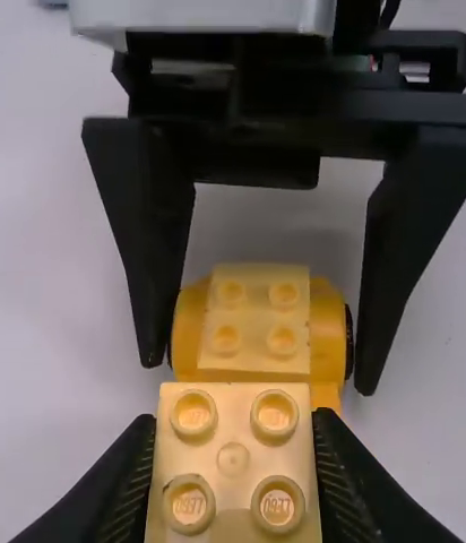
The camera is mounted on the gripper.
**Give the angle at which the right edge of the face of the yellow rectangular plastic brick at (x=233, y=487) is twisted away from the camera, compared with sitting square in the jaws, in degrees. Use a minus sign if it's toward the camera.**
-3

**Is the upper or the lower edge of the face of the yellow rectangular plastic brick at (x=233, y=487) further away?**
upper

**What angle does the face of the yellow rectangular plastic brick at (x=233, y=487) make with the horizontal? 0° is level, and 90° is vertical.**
1 deg

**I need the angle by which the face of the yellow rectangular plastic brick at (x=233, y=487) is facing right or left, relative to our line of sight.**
left by 3 deg

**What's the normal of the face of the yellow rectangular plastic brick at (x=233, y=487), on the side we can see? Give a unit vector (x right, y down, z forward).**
x=-0.05, y=-0.61, z=-0.79

